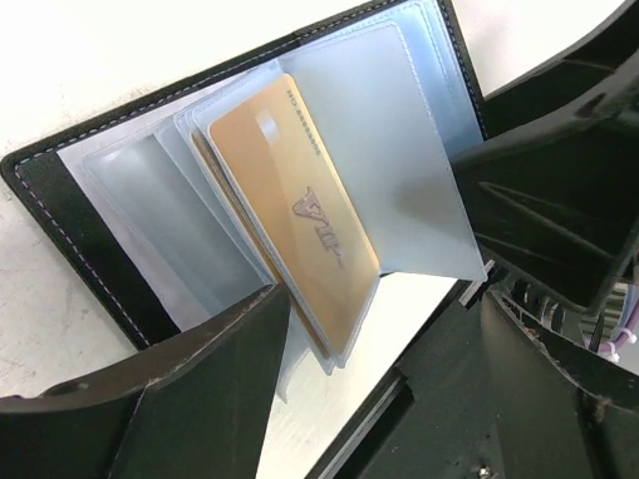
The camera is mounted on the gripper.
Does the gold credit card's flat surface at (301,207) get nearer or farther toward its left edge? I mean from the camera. nearer
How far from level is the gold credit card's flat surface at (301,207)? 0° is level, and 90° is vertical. 19 deg
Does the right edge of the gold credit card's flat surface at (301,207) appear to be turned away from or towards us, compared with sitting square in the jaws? away
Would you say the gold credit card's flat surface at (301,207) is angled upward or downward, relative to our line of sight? up
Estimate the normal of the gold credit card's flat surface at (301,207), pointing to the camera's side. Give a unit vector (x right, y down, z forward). x=0.76, y=-0.12, z=-0.64
